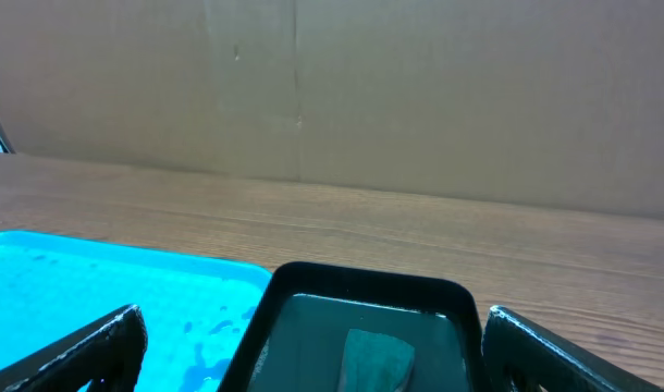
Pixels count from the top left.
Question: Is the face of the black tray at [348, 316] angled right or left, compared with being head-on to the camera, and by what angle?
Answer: 4° right

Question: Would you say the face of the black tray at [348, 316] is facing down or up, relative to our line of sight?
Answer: Up

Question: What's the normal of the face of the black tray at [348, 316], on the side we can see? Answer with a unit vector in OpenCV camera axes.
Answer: [0.02, -0.90, -0.43]

